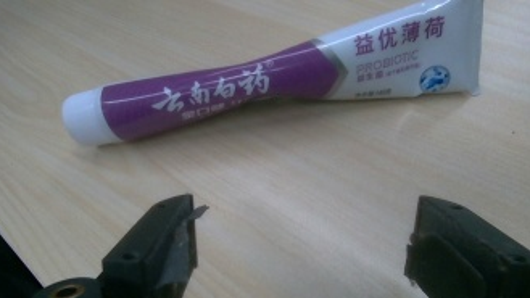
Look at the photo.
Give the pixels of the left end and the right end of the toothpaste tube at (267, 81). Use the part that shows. (64, 122) and (482, 38)
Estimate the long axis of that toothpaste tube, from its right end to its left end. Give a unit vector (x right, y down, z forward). (-0.98, 0.18, 0.10)
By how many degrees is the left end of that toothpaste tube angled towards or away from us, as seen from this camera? away by 4 degrees
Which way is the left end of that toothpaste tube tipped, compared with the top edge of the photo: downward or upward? down
